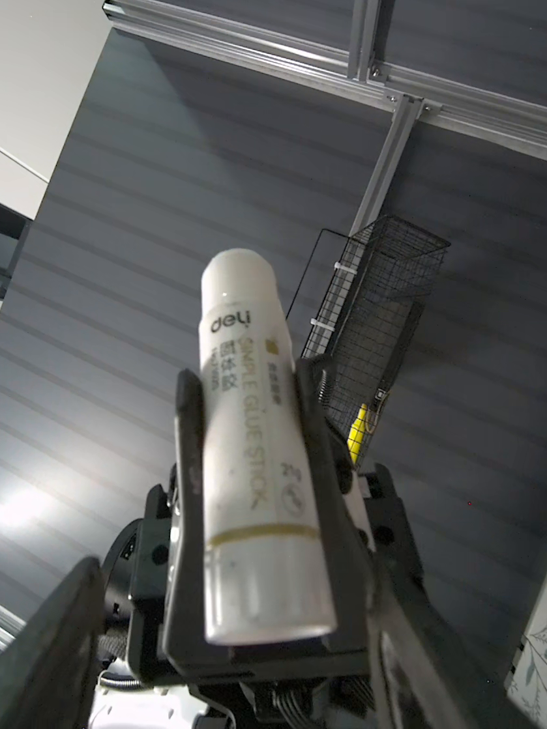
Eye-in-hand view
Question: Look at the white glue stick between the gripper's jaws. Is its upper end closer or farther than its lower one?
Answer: farther

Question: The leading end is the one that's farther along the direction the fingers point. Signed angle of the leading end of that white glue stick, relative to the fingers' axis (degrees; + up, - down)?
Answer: 29

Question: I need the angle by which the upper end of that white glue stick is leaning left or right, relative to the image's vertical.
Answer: left by 3°

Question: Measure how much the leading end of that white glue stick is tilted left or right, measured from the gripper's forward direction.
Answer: left by 2°

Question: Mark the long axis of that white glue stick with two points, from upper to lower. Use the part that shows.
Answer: (241, 248) and (265, 643)

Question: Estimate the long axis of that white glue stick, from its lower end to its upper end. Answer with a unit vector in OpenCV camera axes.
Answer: [-0.09, -0.87, 0.49]

